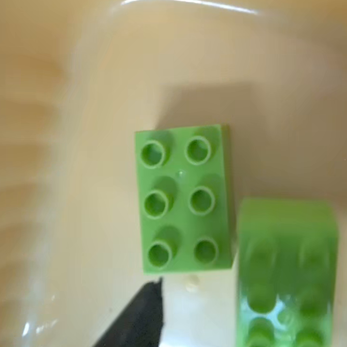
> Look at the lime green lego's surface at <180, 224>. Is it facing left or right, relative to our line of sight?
Left
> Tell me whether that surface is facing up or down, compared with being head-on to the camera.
Down
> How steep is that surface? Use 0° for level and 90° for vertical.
2 deg
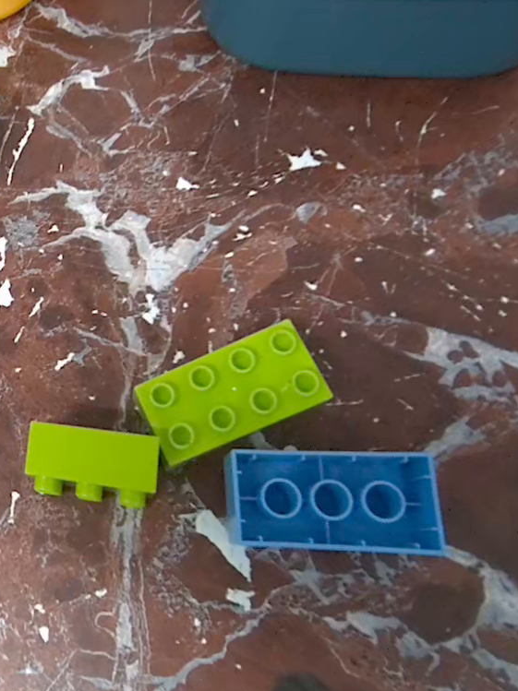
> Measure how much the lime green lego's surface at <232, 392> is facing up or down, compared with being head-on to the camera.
13 deg up
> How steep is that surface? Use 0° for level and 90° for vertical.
1 deg
